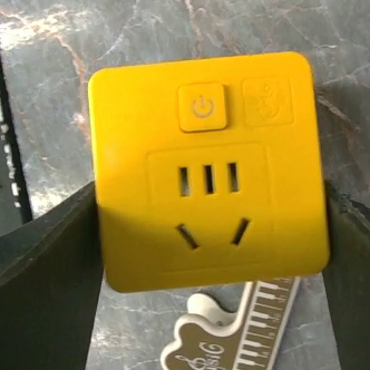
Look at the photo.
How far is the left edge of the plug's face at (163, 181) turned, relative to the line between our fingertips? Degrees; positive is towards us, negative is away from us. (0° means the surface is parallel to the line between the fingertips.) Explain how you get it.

Normal (right, down, forward): [-0.08, 0.08, -0.99]
Line between the fingertips: [1.00, 0.00, -0.07]
Result: -1

